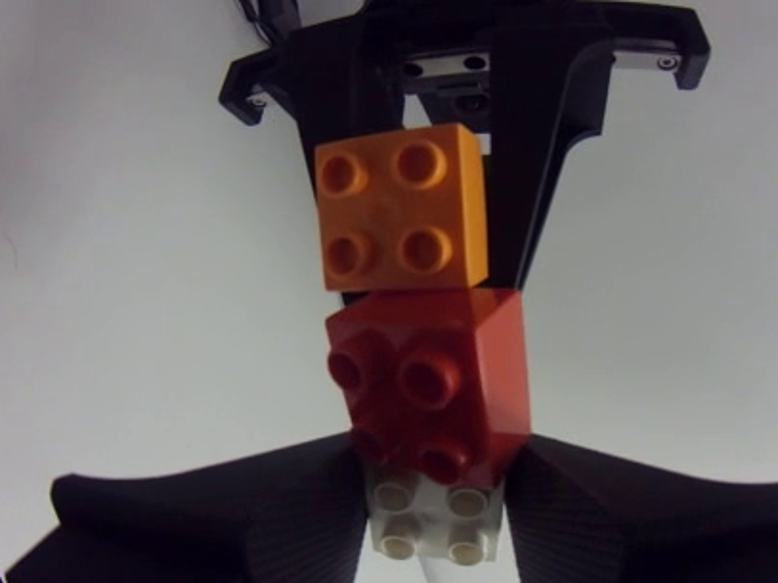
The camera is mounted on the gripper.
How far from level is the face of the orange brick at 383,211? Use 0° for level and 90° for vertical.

83°

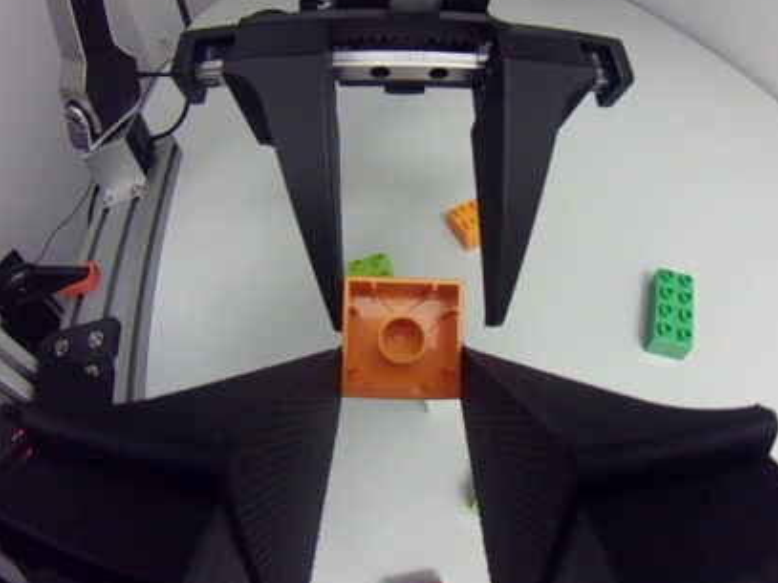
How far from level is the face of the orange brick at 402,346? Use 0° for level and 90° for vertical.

28°

